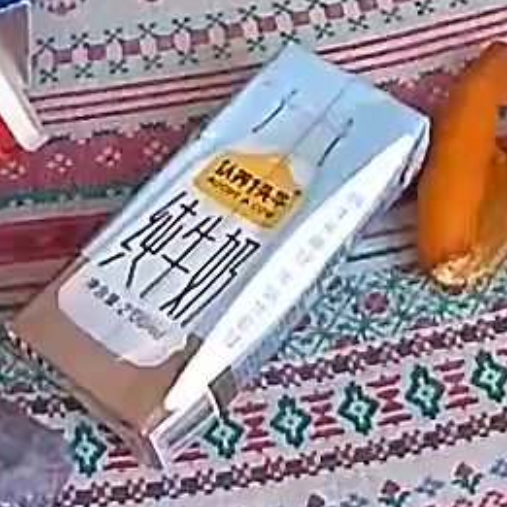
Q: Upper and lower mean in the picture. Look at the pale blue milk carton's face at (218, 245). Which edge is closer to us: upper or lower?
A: lower
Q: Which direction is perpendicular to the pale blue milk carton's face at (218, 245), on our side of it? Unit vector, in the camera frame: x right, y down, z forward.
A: [-0.05, -0.45, -0.89]
